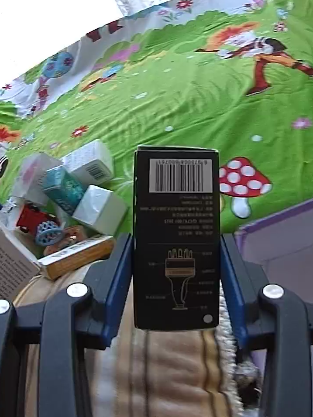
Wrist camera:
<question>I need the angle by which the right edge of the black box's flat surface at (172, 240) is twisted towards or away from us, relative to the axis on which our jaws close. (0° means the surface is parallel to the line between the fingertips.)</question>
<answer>5 deg away.</answer>
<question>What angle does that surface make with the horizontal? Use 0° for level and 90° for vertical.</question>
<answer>39 deg.</answer>
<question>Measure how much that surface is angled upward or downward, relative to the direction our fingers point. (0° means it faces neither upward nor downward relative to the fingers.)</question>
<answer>26 deg up.</answer>
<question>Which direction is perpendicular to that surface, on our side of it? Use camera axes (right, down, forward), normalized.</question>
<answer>x=0.02, y=-0.05, z=-1.00</answer>
